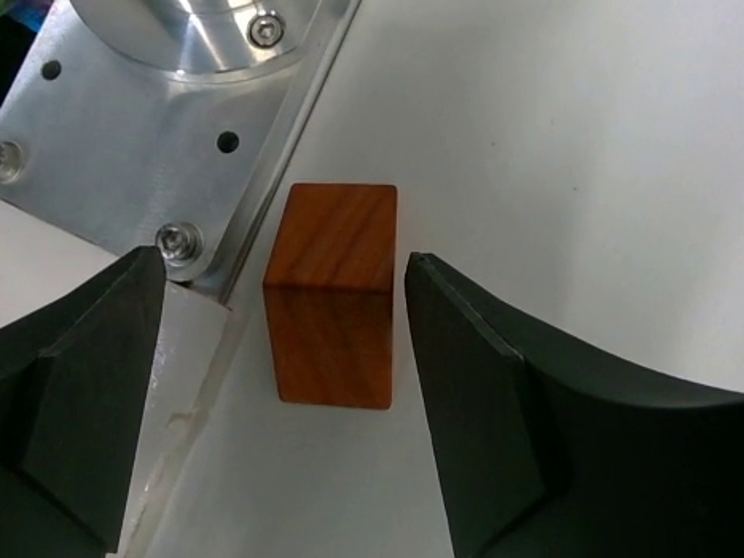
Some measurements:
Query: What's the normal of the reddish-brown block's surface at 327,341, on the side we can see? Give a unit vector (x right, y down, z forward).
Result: x=-0.02, y=0.66, z=-0.75
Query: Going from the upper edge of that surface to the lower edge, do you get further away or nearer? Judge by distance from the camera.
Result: further away
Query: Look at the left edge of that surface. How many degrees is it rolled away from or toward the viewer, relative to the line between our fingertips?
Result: away by 8°
